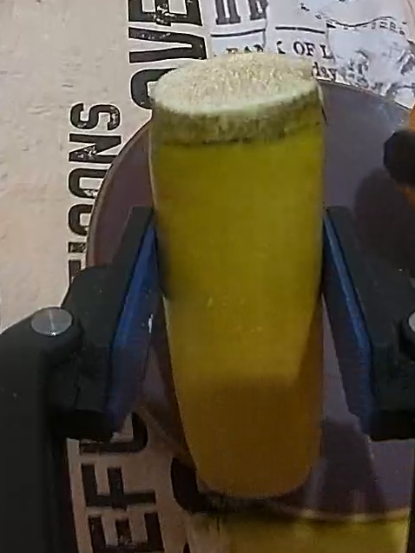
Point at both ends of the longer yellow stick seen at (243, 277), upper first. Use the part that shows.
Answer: (233, 54) and (255, 497)
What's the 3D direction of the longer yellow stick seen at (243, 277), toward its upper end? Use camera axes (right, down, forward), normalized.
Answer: [-0.06, -0.85, -0.52]
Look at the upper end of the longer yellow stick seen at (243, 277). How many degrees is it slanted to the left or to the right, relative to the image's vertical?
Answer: left by 3°
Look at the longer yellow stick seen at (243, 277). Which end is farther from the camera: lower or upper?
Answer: lower
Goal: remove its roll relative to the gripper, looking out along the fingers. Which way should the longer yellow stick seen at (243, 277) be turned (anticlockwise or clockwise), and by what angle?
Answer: turn it clockwise by 3°
